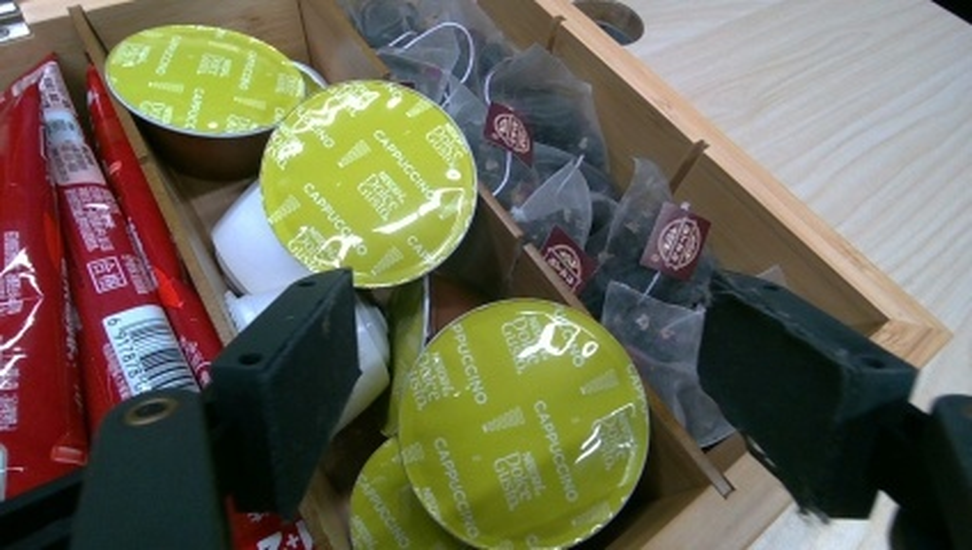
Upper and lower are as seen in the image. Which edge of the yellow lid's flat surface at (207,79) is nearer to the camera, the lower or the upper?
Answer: Lower
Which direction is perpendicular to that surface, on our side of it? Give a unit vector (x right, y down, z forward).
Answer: [0.33, -0.54, -0.77]
